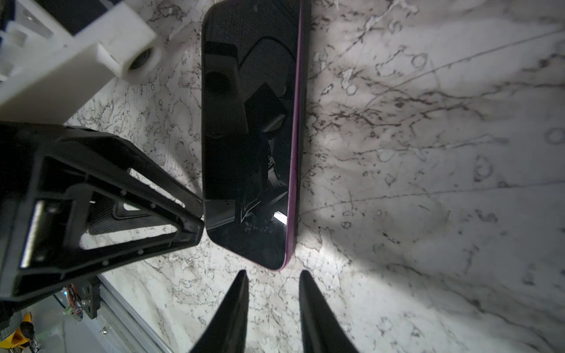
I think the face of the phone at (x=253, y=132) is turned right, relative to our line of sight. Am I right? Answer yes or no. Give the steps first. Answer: Normal (right, down, forward): x=-0.42, y=0.16, z=-0.89
Result: no
